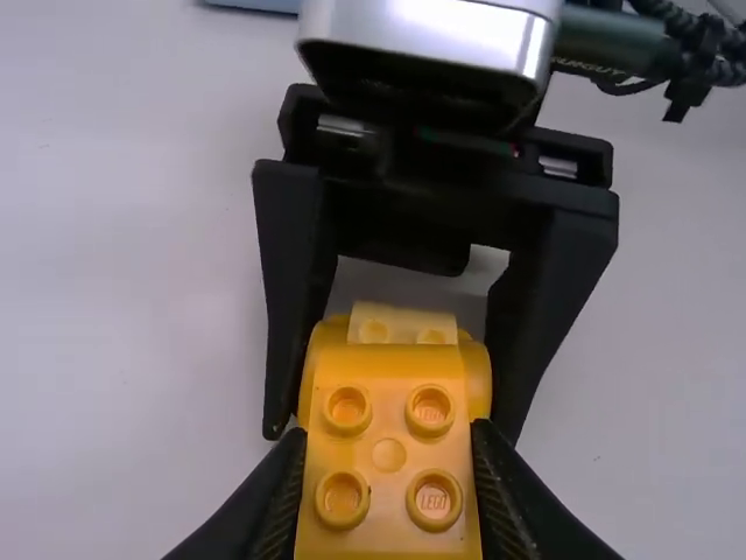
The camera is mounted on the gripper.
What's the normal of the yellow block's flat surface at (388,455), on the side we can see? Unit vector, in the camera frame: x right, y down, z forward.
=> x=0.01, y=-0.61, z=-0.79
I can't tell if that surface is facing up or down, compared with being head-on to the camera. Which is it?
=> up
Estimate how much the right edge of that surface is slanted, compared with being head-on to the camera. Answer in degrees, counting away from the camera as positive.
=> 3
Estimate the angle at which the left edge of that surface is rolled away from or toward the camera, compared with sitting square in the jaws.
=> 2° toward the camera
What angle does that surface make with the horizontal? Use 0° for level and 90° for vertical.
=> 5°
